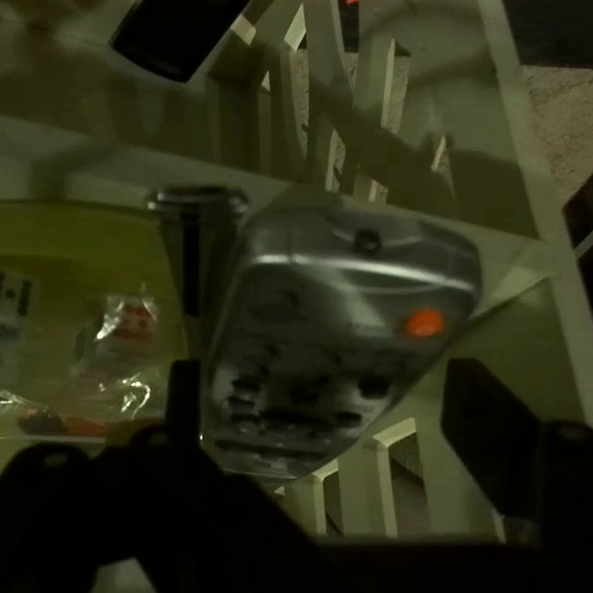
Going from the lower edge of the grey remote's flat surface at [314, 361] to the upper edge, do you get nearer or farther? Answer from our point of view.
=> Nearer
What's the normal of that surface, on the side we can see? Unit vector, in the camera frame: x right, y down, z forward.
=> [-0.04, 0.83, -0.55]
